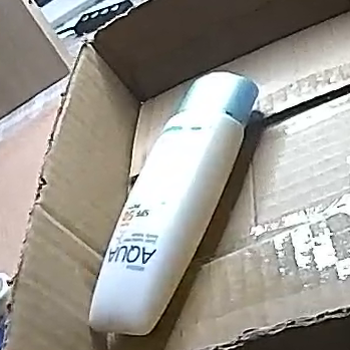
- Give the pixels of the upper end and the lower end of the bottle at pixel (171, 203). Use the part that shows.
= (236, 71) and (113, 338)
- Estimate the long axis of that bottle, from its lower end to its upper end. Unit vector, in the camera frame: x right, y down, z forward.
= (0.38, -0.80, 0.47)
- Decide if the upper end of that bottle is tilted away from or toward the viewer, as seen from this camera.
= Away from the viewer
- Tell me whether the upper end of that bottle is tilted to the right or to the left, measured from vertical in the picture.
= To the right
